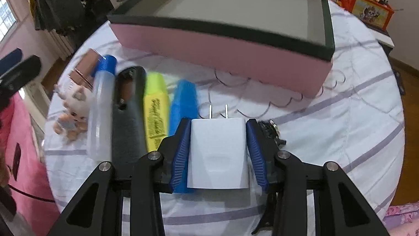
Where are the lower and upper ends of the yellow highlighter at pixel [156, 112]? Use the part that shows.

[157, 152] and [157, 72]

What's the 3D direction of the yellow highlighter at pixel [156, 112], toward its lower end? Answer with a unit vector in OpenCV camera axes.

[0.14, 0.90, -0.40]

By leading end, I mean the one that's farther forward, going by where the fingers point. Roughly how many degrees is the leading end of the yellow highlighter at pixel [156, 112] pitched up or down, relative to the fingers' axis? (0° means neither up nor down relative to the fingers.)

Up by 39 deg

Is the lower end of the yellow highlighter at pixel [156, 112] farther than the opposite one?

No

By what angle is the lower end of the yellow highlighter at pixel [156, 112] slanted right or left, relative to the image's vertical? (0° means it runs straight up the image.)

0 deg

